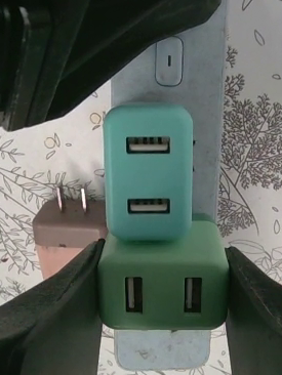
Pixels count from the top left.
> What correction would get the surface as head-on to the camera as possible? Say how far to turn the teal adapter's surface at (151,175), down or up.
Turn it 16 deg up.
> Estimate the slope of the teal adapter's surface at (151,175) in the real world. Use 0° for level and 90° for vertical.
11 deg.
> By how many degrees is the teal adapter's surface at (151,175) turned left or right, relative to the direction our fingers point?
4 deg right.
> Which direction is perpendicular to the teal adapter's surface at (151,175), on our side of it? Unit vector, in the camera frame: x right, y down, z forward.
(-0.01, 0.30, -0.96)
